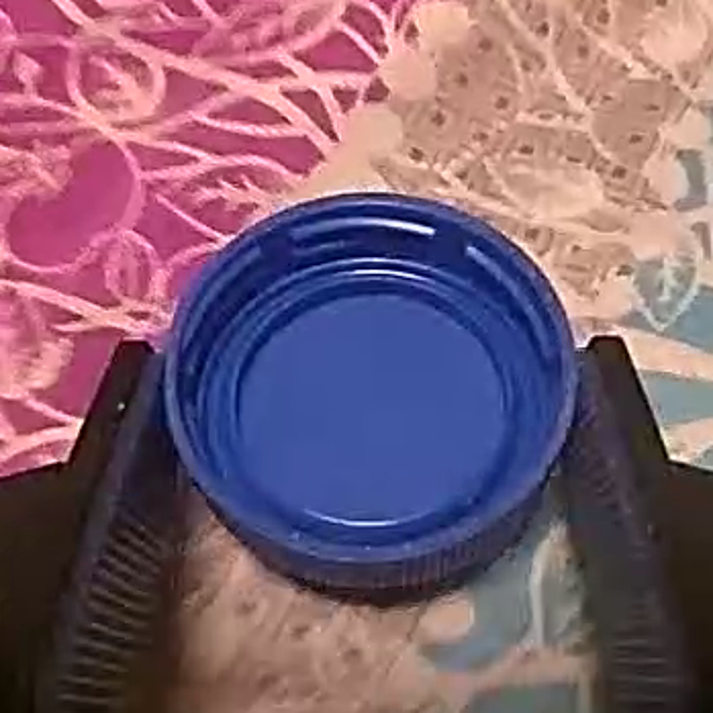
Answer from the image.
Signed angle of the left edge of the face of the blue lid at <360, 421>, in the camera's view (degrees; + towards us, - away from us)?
-3

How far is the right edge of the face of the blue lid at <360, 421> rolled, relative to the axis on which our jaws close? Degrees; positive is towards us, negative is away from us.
3

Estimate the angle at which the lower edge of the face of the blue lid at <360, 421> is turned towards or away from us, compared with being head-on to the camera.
15° towards

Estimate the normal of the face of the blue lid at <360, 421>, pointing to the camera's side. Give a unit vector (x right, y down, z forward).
x=-0.06, y=-0.31, z=-0.95

